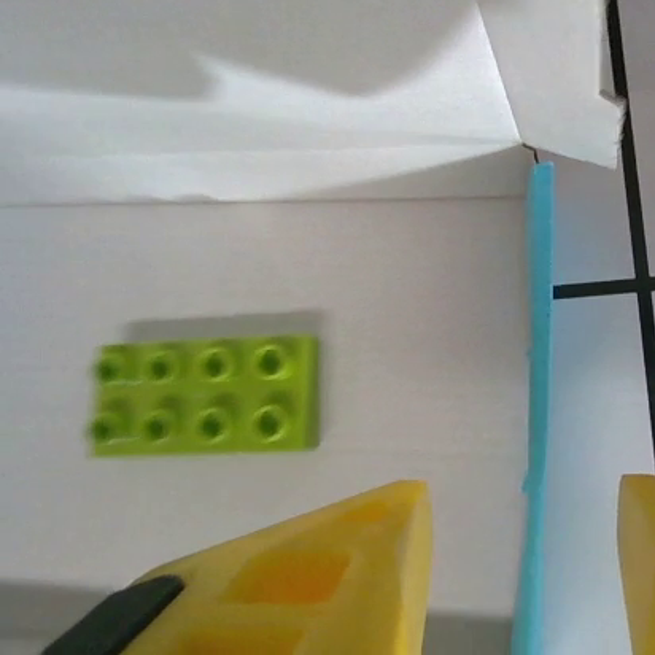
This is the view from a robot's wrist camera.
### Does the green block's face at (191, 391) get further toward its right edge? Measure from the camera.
No

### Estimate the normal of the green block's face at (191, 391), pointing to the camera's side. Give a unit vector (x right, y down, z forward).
[-0.40, -0.17, -0.90]

